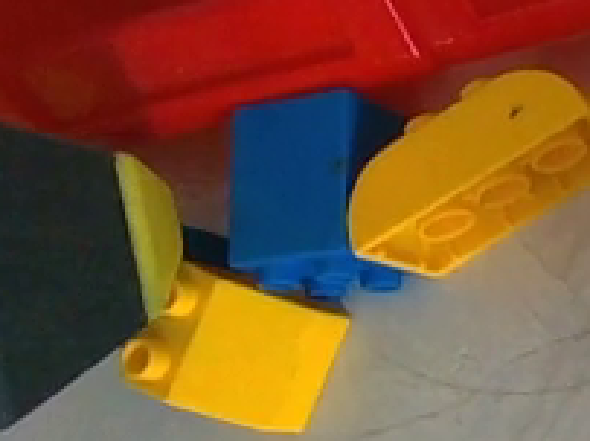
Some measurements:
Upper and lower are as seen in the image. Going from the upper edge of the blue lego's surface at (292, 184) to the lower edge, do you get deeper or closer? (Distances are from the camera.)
Closer.
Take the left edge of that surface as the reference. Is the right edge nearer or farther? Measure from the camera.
Nearer.
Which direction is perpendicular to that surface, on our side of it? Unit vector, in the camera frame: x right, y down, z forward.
[-0.64, -0.19, -0.74]
